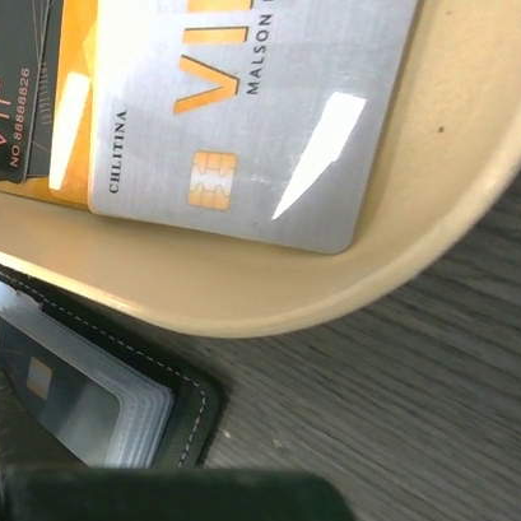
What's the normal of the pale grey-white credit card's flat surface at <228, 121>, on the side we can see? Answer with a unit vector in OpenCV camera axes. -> (-0.34, 0.23, -0.91)
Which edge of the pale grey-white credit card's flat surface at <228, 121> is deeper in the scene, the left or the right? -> Left.
